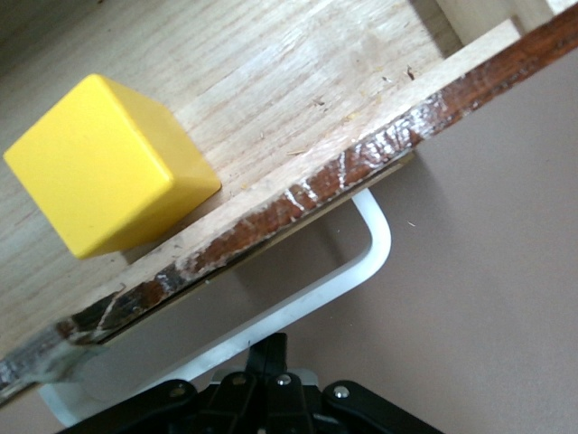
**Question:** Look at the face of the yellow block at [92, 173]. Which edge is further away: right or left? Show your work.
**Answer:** Normal (right, down, forward): x=-0.13, y=0.07, z=-0.99
Result: the left edge

